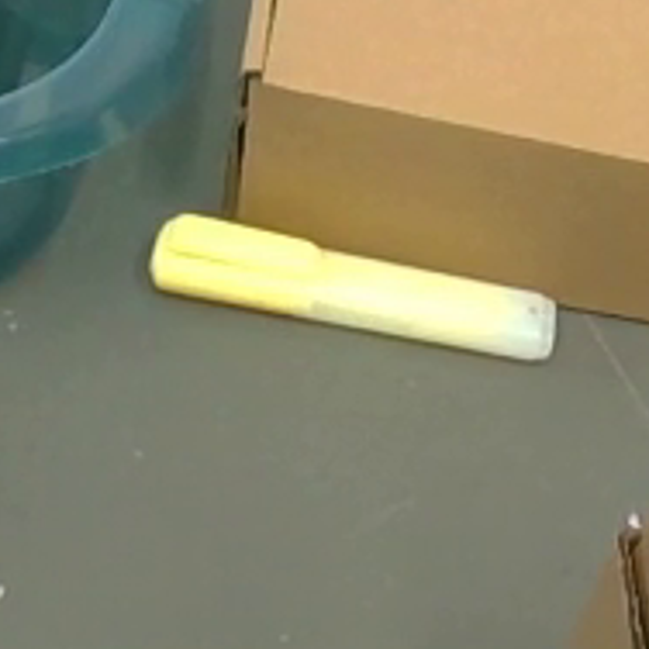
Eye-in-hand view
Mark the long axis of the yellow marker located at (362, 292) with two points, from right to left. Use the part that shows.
(555, 332) and (153, 249)
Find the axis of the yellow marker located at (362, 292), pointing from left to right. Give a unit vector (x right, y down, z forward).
[0.98, 0.18, 0.04]
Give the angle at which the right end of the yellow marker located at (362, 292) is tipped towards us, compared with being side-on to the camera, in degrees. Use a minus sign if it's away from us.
-4
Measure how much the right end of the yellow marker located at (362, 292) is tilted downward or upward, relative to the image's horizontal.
down by 12°
